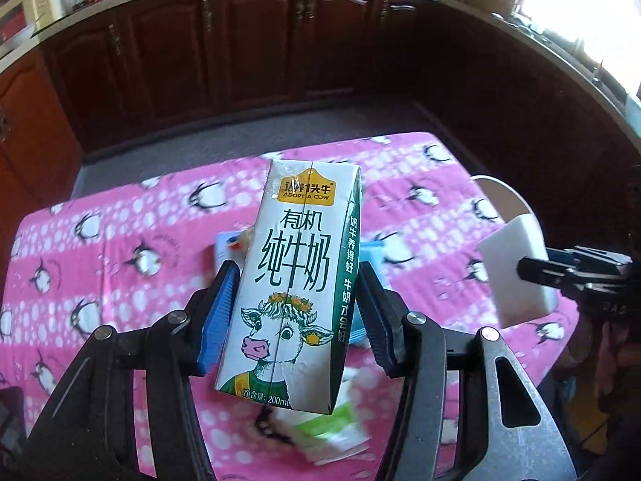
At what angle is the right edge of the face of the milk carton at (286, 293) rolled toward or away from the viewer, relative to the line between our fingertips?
6 degrees toward the viewer
